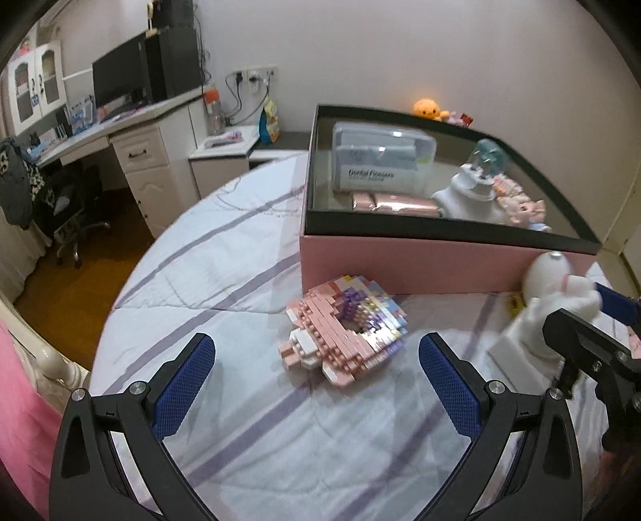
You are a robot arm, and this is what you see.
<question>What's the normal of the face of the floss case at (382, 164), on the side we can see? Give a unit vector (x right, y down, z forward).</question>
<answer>(0.02, 0.49, -0.87)</answer>
